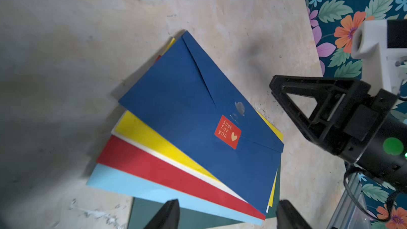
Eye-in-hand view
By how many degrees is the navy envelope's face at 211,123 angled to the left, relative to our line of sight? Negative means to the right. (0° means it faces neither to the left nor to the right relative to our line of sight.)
-33

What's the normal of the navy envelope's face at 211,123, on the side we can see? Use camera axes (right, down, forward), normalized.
[0.50, -0.12, -0.86]

